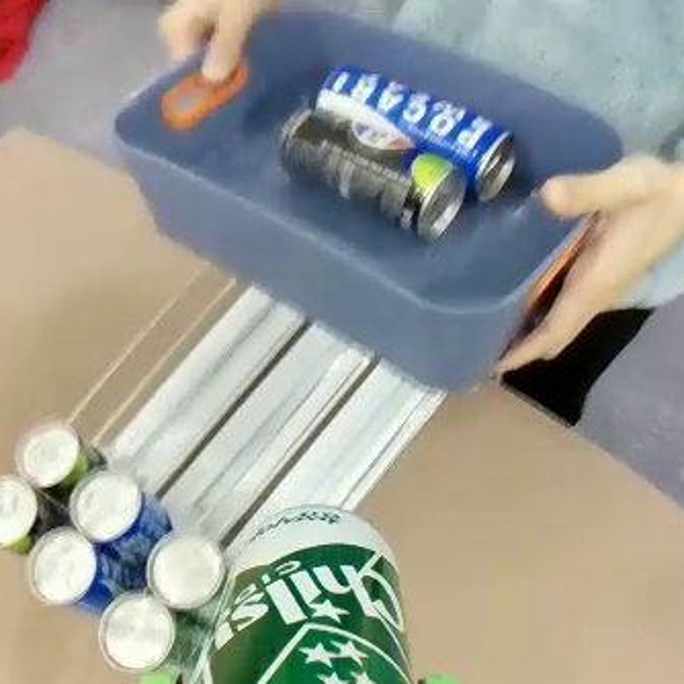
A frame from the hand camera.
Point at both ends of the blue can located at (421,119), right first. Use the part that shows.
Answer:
(515,165) and (326,78)
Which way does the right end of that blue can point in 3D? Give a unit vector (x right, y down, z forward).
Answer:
[0.80, 0.50, -0.34]
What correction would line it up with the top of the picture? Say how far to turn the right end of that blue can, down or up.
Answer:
turn it 25 degrees up
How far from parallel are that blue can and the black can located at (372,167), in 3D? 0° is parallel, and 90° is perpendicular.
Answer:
2 degrees
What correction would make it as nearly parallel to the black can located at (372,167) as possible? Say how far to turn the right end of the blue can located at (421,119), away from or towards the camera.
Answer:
0 degrees
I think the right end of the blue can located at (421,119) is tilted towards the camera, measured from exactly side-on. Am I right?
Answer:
yes
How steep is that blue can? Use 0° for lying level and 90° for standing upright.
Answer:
1 degree
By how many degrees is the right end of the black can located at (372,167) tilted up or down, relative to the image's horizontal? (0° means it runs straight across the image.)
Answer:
24 degrees down
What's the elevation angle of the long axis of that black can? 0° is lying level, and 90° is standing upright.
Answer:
1 degree
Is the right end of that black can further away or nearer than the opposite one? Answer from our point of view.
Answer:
nearer
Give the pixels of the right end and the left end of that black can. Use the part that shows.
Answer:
(459,209) and (283,129)
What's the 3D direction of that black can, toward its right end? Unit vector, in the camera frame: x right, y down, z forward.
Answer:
[0.81, 0.48, -0.35]
